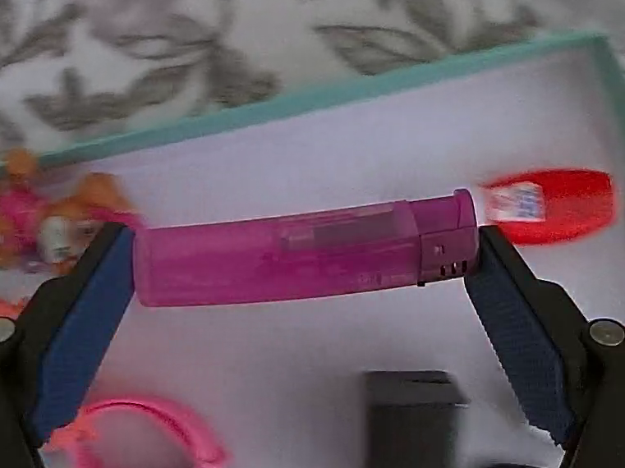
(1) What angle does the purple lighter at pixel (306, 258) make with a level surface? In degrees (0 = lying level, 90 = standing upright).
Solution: 1 degree
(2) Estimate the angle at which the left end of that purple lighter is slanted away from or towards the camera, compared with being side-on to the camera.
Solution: away from the camera by 7 degrees
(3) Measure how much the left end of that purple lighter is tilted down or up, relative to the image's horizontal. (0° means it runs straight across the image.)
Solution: down by 6 degrees
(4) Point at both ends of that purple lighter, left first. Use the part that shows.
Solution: (133, 269) and (478, 234)
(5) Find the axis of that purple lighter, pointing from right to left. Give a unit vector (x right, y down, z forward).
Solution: (-0.99, 0.11, 0.10)
